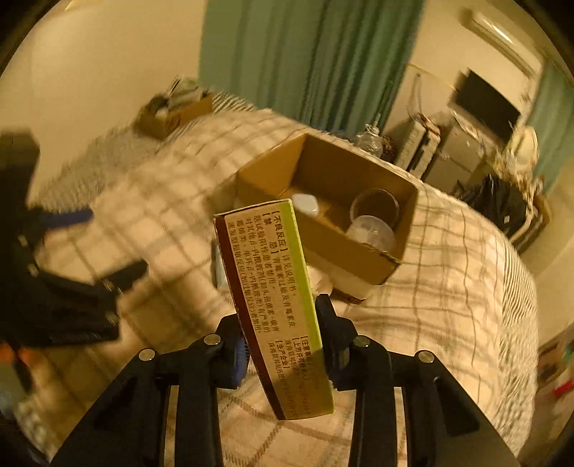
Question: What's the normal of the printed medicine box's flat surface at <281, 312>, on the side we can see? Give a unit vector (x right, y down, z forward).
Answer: [-0.03, 0.03, -1.00]

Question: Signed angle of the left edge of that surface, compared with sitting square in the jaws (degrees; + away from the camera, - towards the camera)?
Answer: 2

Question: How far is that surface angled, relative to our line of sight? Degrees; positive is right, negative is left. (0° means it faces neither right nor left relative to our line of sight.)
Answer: -4

